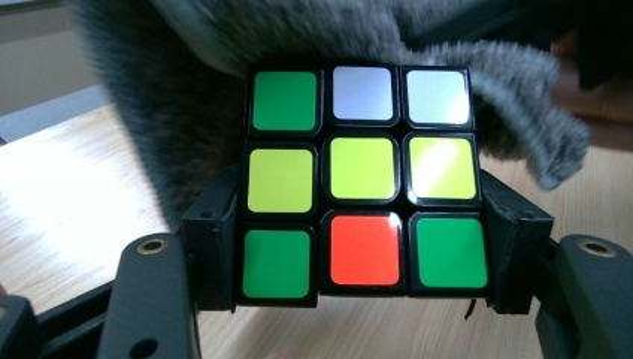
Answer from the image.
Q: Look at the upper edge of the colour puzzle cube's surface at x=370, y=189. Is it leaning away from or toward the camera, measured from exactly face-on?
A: away
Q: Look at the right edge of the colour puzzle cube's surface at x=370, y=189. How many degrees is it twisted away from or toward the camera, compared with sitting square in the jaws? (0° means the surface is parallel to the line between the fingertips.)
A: 2 degrees toward
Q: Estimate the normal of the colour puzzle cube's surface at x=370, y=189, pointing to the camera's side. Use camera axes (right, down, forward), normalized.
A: [-0.03, -0.26, -0.97]
